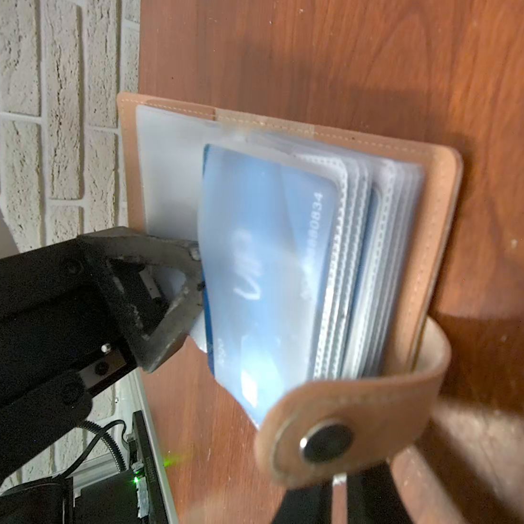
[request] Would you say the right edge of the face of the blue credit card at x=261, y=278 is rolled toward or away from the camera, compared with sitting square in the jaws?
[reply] Toward the camera.
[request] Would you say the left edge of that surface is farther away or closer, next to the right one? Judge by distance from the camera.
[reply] Farther away.
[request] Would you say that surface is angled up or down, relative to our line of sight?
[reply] Down.
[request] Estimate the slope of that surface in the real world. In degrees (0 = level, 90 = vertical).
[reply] 7°.
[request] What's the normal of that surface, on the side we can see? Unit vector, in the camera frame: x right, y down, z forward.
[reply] x=-0.85, y=0.15, z=-0.50
